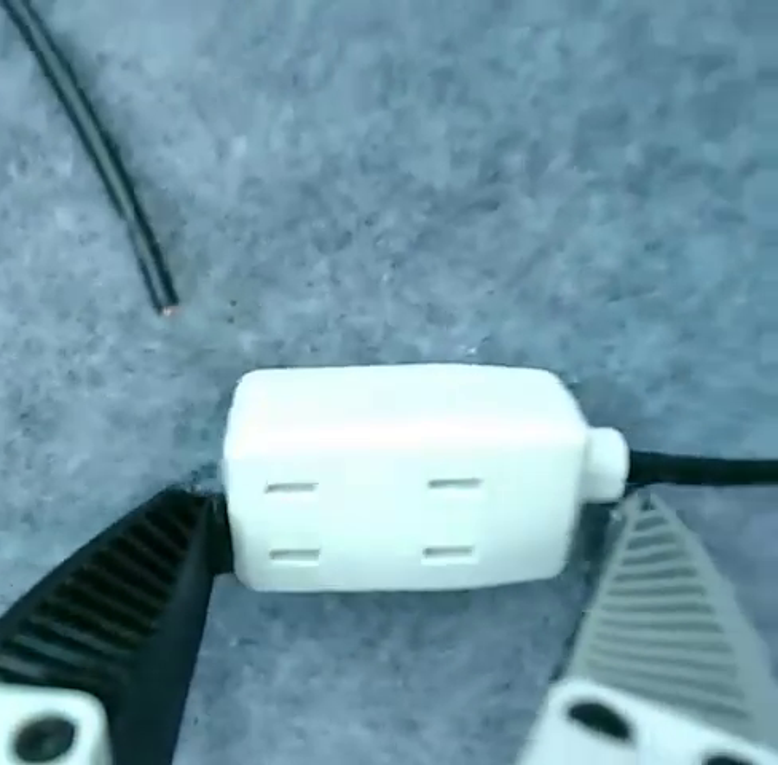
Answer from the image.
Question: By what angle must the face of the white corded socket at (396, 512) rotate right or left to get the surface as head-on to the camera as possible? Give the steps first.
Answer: Normal (right, down, forward): [0.08, 0.37, -0.93]
Result: Turn it left by 5 degrees.

